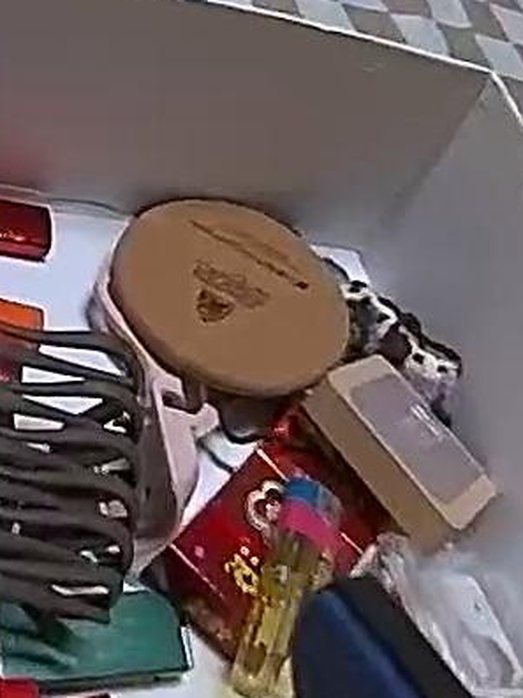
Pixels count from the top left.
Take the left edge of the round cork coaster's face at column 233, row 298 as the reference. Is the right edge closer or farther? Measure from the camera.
Farther.
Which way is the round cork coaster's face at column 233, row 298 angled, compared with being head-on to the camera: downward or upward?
Up.
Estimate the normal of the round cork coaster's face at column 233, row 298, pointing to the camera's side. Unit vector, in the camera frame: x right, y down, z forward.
[0.36, -0.64, -0.68]
